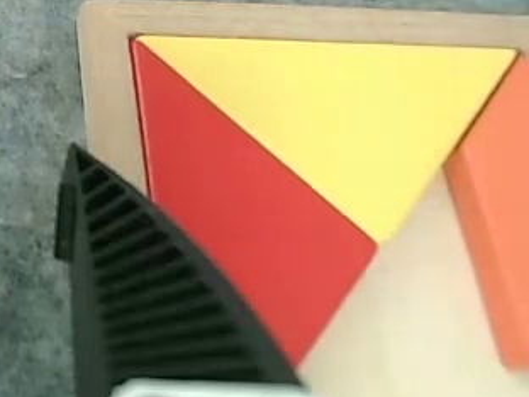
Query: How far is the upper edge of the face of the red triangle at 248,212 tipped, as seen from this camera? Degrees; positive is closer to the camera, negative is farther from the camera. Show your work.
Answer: Normal (right, down, forward): x=0.41, y=-0.33, z=-0.85
Result: -20
